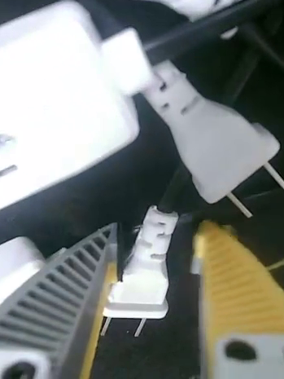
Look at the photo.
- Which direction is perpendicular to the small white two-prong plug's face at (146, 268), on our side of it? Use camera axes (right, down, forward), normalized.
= x=-0.02, y=0.50, z=-0.87
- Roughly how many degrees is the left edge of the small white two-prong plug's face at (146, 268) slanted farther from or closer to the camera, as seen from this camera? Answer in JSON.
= {"direction": "none", "degrees": 0}
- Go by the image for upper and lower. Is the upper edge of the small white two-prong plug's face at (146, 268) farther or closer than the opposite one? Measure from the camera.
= closer
